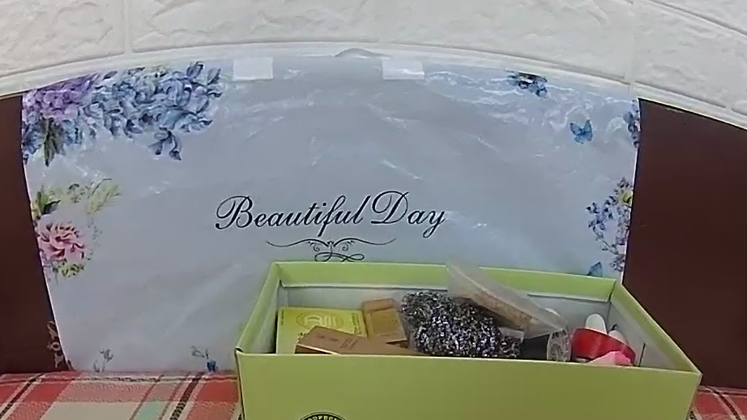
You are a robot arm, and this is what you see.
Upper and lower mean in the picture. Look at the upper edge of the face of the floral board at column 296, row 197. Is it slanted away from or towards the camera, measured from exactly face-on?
towards

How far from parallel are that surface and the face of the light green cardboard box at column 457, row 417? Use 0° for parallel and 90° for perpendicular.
3°

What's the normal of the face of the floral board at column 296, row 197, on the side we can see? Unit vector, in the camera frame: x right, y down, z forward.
(0.03, 0.21, -0.98)

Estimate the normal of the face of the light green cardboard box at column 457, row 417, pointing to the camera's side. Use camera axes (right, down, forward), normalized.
(0.01, 0.26, -0.97)

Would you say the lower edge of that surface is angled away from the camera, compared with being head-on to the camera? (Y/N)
Y

